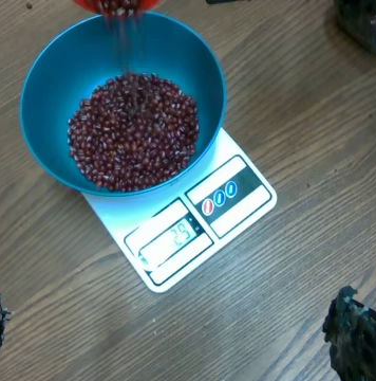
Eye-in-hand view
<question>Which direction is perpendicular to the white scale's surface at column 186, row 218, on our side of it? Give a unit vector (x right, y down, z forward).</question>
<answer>[0.04, -0.20, -0.98]</answer>
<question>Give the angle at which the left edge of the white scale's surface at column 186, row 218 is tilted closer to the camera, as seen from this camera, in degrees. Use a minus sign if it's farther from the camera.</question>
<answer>2</answer>
